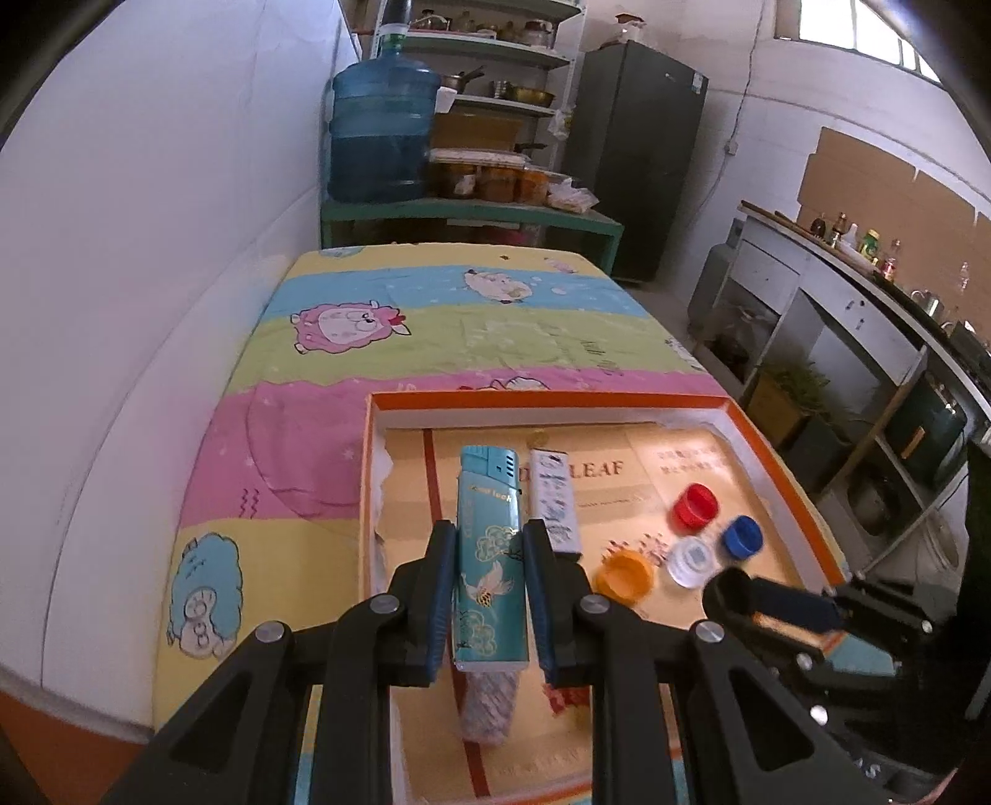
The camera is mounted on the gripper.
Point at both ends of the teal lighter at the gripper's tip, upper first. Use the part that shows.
column 489, row 446 and column 490, row 671
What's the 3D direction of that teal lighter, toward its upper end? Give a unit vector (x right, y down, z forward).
x=-0.01, y=-0.71, z=0.71
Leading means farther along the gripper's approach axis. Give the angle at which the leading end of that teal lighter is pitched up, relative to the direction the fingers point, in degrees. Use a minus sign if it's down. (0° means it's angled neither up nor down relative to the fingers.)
34
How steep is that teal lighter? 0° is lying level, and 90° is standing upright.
6 deg
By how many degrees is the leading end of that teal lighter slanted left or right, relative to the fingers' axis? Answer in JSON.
{"direction": "none", "degrees": 0}
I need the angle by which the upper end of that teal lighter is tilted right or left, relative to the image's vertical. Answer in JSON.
{"direction": "none", "degrees": 0}
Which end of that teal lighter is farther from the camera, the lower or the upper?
The upper end
